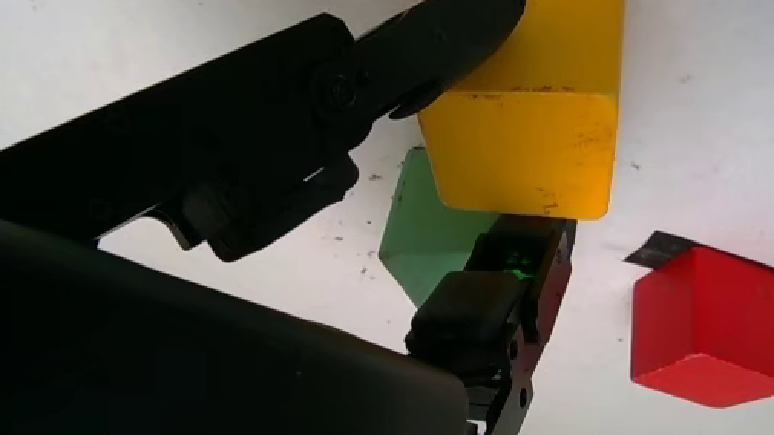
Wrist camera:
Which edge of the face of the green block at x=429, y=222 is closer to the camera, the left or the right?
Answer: the right edge
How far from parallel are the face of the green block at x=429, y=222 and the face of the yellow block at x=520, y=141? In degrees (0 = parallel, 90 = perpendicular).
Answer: 82 degrees
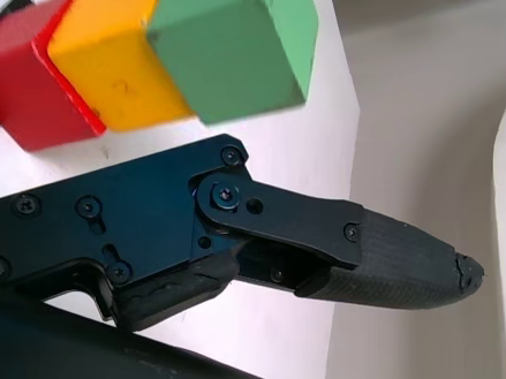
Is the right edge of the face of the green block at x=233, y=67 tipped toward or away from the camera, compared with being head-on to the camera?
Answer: toward the camera
